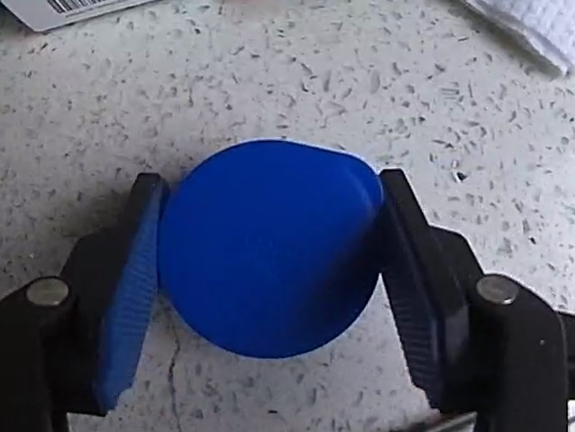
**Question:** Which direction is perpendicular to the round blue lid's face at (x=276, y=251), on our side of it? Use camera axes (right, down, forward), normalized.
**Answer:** x=-0.04, y=-0.02, z=-1.00

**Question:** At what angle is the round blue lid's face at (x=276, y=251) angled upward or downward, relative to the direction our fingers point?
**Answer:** 34 degrees up

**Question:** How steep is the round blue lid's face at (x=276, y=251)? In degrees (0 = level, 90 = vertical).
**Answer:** 4 degrees

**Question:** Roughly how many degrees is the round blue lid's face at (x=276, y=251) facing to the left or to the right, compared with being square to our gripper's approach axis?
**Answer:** 5 degrees left

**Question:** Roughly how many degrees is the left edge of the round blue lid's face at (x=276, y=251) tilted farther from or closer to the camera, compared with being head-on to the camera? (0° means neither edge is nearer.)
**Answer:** 3 degrees farther

